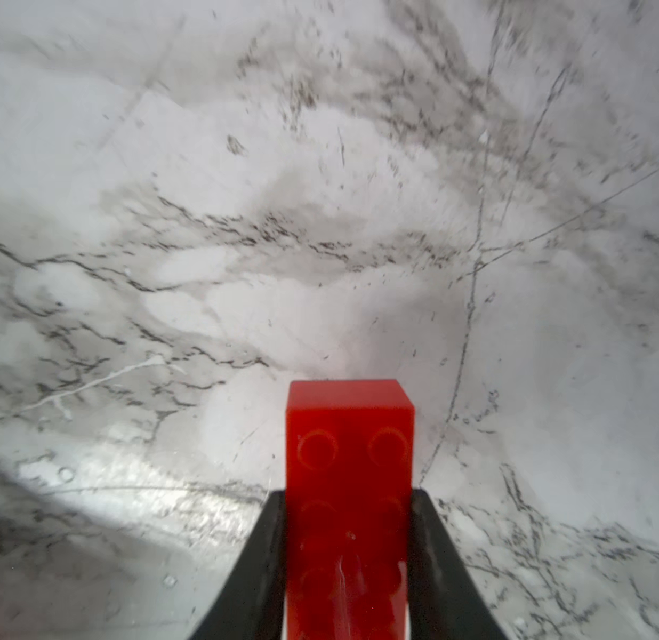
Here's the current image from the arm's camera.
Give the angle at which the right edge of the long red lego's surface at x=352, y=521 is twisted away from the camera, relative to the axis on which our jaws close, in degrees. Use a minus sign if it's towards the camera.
4
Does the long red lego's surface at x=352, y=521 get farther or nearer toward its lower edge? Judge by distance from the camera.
farther
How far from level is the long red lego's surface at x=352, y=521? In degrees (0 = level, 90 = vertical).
3°
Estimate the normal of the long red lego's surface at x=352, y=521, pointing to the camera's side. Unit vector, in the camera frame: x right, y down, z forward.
[0.01, 0.10, -1.00]
